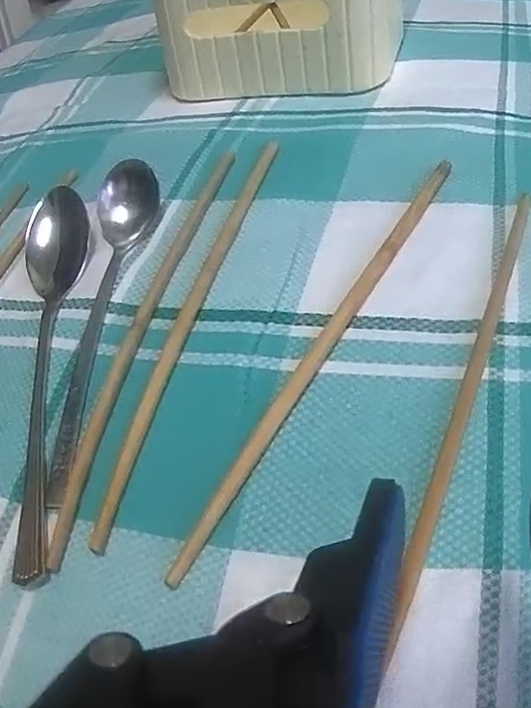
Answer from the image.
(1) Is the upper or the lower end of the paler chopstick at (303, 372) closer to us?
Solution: lower
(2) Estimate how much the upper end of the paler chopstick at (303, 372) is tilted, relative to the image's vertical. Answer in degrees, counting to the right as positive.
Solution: 34
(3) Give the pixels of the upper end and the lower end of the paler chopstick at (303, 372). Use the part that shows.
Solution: (451, 164) and (169, 586)
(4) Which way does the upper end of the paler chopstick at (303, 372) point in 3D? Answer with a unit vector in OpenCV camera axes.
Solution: (0.53, -0.71, 0.47)
